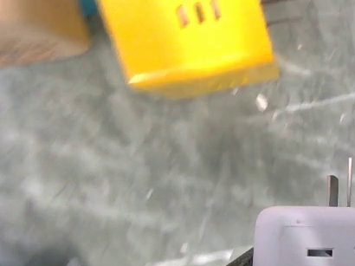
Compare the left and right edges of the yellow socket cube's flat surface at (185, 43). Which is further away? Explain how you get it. Normal (right, down, forward): (-0.27, 0.01, -0.96)
Result: The left edge.
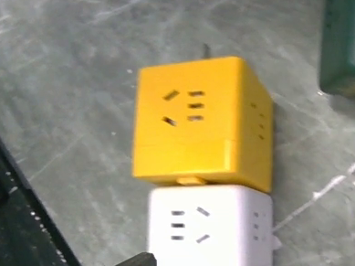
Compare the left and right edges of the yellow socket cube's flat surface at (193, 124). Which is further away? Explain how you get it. Normal (right, down, forward): (-0.49, -0.30, -0.82)
Result: The left edge.
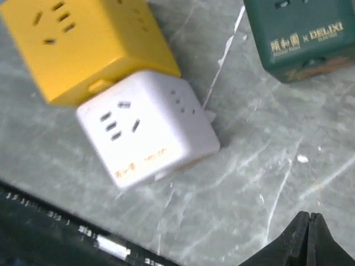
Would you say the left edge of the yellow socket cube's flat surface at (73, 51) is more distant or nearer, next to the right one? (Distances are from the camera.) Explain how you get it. Normal (right, down, forward): (-0.52, 0.01, -0.86)
Result: More distant.
